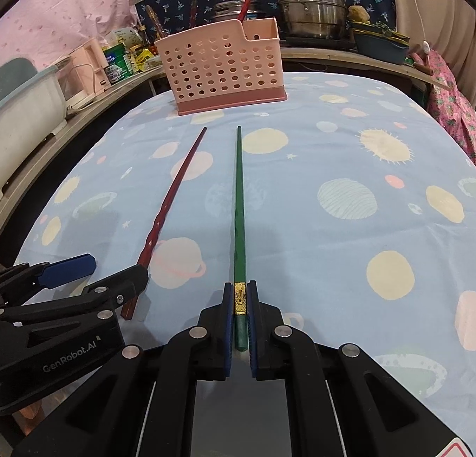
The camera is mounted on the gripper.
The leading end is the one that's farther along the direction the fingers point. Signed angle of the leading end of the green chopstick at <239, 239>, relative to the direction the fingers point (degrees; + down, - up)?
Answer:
-38
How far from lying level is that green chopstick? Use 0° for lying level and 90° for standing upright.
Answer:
2 degrees.
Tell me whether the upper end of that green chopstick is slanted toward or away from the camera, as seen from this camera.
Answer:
Away from the camera.
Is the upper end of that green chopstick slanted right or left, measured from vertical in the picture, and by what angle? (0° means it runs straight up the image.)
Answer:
Left by 1 degree.
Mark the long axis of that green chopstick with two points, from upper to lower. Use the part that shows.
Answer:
<238, 126> and <241, 352>
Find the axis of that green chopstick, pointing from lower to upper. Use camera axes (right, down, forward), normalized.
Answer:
(0.00, -0.77, 0.63)
